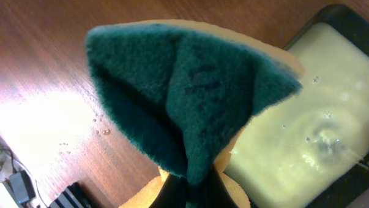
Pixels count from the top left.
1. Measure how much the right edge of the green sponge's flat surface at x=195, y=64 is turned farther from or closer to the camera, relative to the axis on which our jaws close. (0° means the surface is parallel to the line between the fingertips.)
0 degrees.
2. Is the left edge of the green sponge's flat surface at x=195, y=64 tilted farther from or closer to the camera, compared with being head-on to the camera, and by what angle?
0 degrees.
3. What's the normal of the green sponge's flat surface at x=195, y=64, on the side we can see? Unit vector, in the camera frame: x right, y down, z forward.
(-0.06, 0.28, -0.96)
